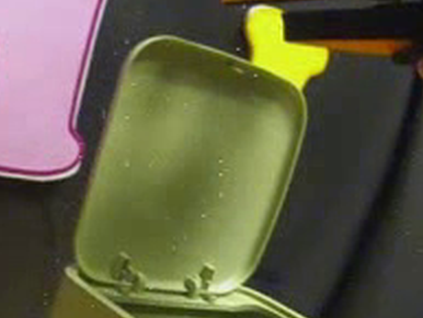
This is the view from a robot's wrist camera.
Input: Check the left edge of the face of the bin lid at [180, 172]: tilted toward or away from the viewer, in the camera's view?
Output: toward the viewer
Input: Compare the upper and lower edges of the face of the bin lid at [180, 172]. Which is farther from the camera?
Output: the lower edge
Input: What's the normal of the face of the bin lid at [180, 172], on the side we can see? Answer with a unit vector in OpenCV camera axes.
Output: x=0.66, y=0.22, z=-0.72
